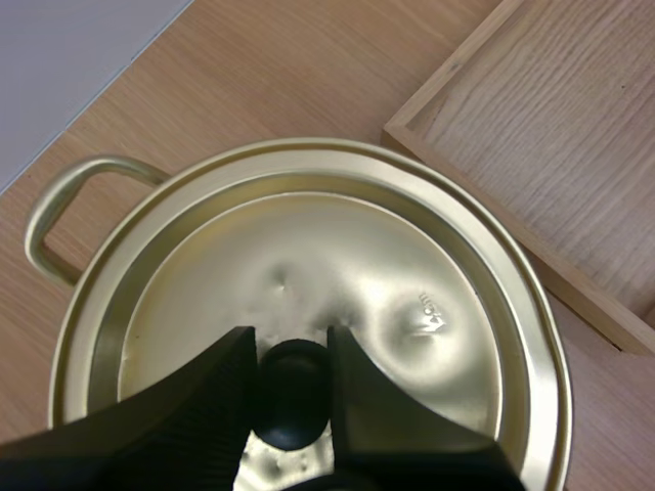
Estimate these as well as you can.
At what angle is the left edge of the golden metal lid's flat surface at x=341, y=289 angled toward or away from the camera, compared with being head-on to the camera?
5 deg away from the camera

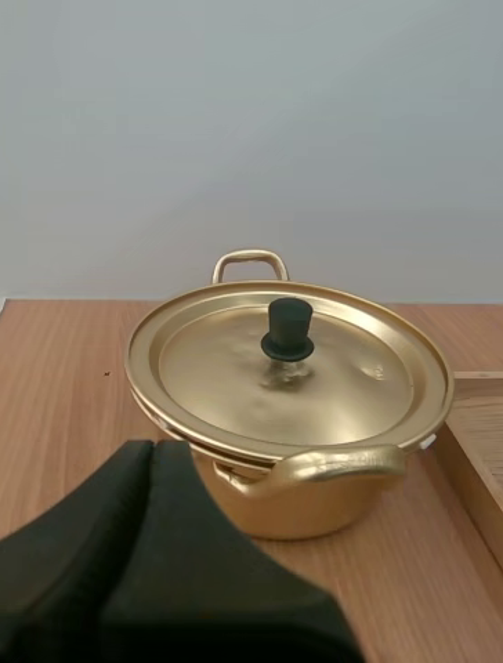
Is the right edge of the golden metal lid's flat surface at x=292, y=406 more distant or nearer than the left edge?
more distant

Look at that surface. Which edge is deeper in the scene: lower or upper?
the upper edge

